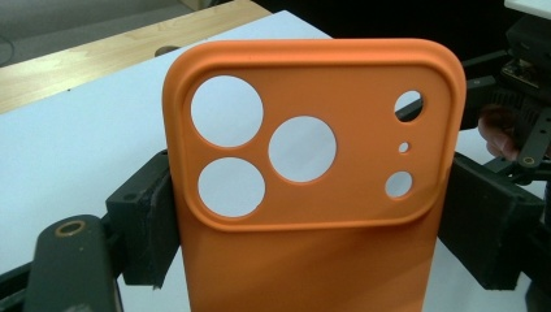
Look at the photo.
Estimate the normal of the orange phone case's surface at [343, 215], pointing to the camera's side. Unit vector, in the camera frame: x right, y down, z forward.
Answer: x=0.05, y=0.30, z=-0.95
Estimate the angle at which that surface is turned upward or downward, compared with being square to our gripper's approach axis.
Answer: 0 deg
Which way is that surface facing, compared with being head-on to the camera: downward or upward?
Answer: downward
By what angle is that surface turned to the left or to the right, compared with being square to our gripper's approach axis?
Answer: 3 deg to the right
